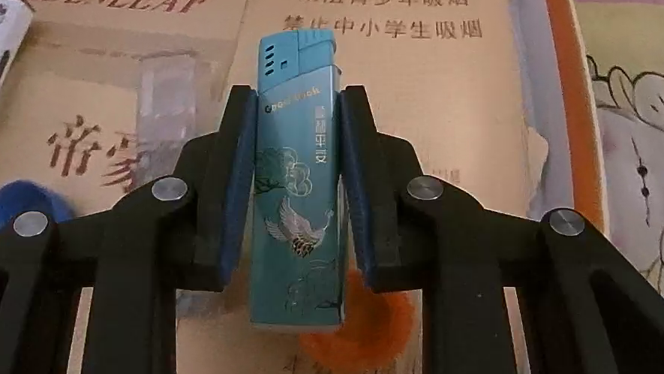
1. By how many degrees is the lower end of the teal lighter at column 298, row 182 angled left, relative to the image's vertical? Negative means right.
0
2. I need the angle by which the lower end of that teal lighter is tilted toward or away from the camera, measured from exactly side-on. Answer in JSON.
{"direction": "toward", "degrees": 10}
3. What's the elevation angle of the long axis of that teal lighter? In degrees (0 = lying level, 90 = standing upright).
7 degrees.
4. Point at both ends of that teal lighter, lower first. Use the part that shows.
column 298, row 332 and column 299, row 29
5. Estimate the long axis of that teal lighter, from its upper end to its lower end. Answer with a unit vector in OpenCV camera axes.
[0.02, 0.99, -0.14]
